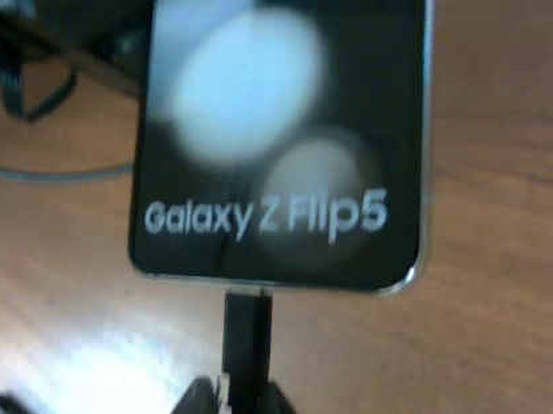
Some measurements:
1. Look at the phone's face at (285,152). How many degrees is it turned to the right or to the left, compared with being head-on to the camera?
26° to the left.
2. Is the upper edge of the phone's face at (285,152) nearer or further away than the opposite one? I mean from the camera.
Further away.
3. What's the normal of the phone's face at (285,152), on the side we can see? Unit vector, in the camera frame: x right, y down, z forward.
[-0.43, -0.22, -0.88]
